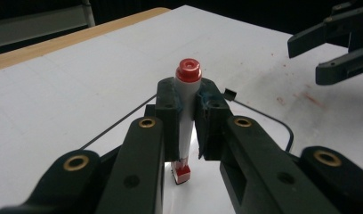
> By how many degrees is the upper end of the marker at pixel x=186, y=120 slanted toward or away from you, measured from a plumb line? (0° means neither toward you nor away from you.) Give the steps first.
Ends: upper x=190, y=59; lower x=181, y=183
Axis, lower to upper (right, down, forward): x=0.04, y=-0.81, z=-0.58
Up: x=0.07, y=-0.73, z=-0.68
Result: 7 degrees away
